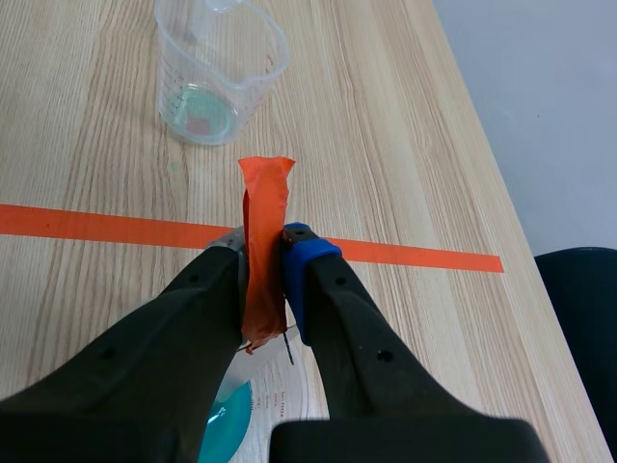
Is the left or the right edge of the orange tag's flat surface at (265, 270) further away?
Right
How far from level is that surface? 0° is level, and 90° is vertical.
35°
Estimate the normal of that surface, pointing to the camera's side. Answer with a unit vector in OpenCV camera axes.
x=0.76, y=0.05, z=-0.65
